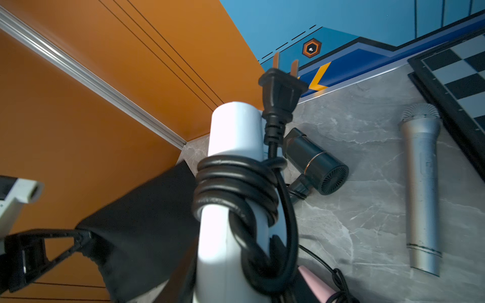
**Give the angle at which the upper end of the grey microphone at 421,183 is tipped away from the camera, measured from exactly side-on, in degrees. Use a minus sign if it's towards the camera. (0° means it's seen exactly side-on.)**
21

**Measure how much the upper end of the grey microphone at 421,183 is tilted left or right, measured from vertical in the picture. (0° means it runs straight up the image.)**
2° left

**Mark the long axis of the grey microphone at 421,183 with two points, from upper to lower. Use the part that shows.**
419,103 and 424,271

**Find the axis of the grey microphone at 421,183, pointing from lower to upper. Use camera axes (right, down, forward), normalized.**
(0.31, -0.90, 0.31)

